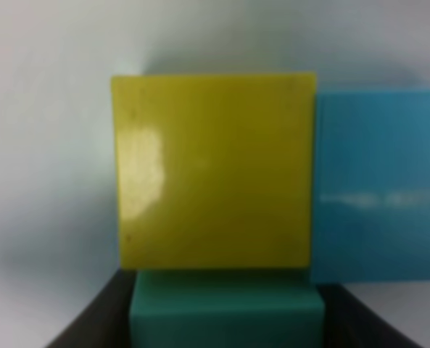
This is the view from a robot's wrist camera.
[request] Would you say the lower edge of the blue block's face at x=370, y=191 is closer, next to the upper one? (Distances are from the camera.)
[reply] No
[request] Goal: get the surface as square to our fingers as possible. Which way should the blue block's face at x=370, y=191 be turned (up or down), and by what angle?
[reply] Turn it down by 13 deg
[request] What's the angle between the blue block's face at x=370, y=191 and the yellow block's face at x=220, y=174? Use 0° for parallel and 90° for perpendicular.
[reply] 1 deg
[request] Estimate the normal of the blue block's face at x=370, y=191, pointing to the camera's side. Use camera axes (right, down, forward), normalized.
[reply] [0.02, 0.17, -0.98]
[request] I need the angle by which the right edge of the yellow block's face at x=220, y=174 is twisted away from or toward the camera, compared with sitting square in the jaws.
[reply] Toward by 2 deg
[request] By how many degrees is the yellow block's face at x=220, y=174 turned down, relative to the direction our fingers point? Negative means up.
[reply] -13
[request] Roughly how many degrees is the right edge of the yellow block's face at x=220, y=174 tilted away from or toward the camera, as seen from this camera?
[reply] Away by 2 deg
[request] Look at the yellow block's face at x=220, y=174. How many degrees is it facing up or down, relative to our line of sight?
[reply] Down by 10 deg
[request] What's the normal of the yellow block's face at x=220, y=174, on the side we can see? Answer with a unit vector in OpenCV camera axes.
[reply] [0.03, 0.17, -0.99]
